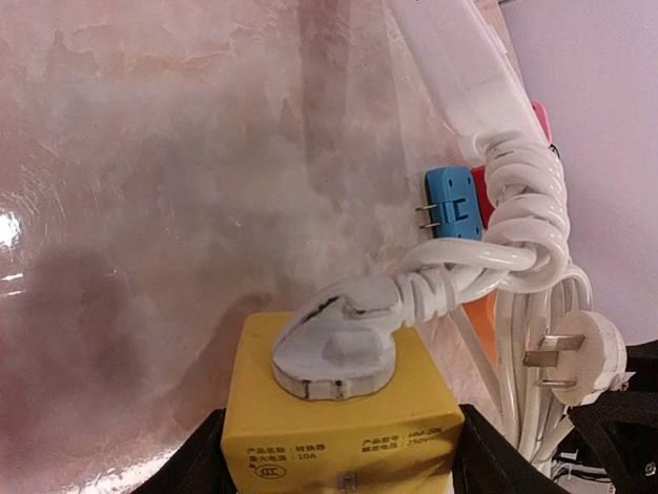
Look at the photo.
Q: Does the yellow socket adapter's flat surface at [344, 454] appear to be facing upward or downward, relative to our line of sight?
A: downward
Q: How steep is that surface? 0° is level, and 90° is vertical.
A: 42 degrees
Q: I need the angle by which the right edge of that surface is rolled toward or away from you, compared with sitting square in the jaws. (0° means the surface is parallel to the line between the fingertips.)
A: away from me by 7 degrees
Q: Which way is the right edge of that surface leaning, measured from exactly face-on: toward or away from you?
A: away from me
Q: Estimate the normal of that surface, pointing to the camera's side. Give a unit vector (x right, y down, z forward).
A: [0.10, 0.24, -0.97]
